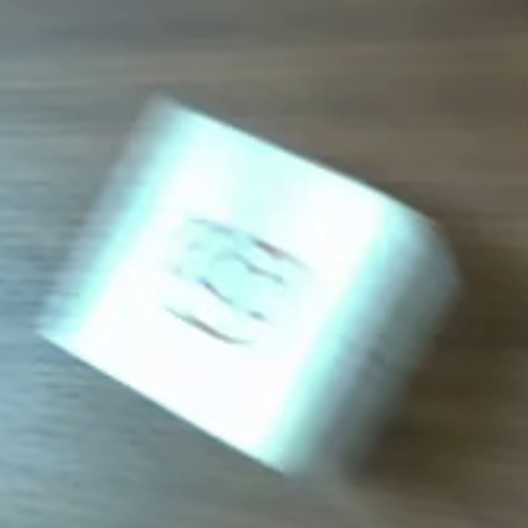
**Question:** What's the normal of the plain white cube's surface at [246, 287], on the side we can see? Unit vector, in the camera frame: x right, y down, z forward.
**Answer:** x=-0.25, y=-0.21, z=-0.95

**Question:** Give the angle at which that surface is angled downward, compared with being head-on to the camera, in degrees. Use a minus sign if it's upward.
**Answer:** -11

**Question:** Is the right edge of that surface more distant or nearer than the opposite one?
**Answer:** Nearer

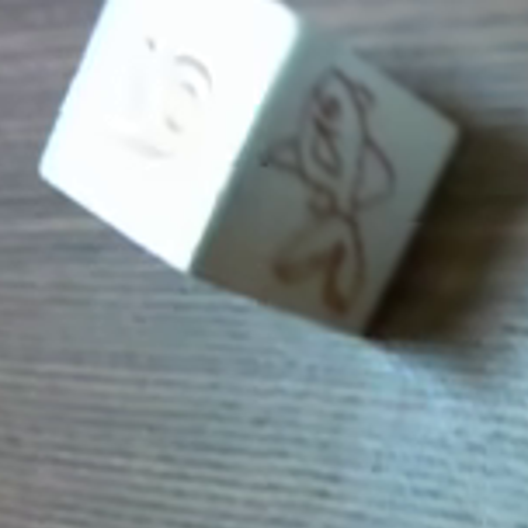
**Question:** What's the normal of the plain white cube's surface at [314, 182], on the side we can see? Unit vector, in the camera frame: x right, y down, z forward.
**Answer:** x=0.56, y=0.36, z=-0.74

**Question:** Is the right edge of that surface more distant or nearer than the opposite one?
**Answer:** More distant

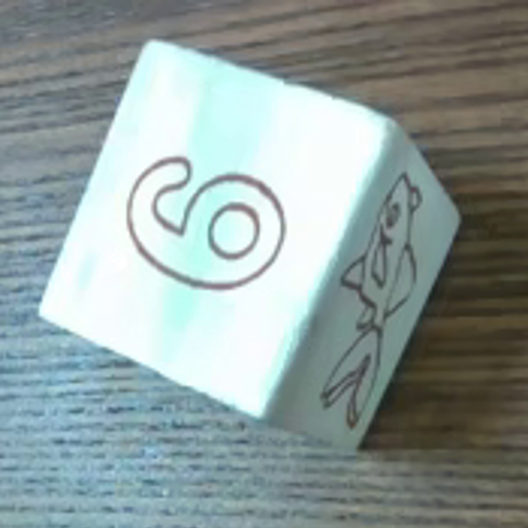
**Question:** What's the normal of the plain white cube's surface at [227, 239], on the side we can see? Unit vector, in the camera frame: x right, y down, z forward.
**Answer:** x=-0.39, y=-0.26, z=-0.88

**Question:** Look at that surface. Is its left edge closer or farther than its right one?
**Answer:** Farther

